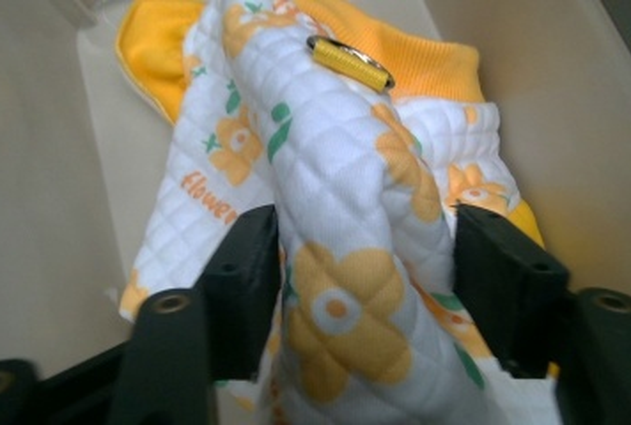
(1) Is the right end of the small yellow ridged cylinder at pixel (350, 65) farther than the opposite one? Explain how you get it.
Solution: Ends: right (386, 84); left (314, 47)
Axis, left to right (right, down, forward): (0.86, 0.50, -0.14)
Result: No
